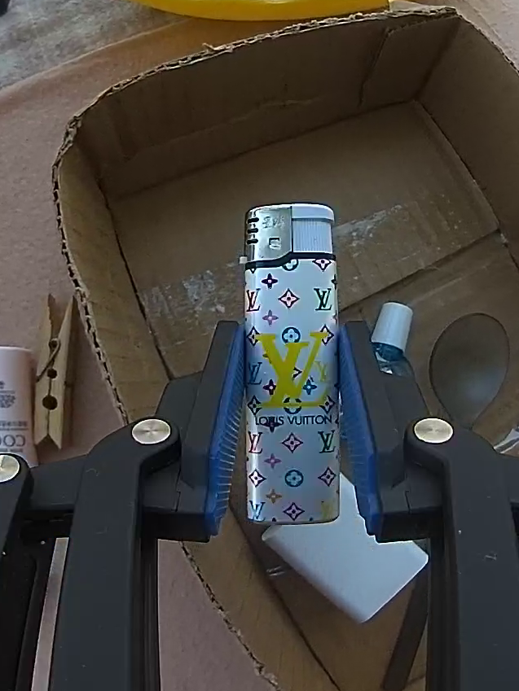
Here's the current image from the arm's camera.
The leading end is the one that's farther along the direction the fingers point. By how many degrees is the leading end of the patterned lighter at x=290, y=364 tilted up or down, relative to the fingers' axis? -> up by 58 degrees
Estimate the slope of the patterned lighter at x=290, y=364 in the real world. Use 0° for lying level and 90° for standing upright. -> 7 degrees
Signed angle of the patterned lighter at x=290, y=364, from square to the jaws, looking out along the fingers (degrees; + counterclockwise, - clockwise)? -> 1
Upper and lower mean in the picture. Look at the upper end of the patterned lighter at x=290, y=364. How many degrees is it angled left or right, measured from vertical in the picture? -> 0 degrees
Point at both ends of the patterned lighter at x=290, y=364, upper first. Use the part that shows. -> x=289, y=203 and x=291, y=523
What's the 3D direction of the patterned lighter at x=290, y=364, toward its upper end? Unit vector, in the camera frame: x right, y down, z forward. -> x=0.00, y=-1.00, z=0.02
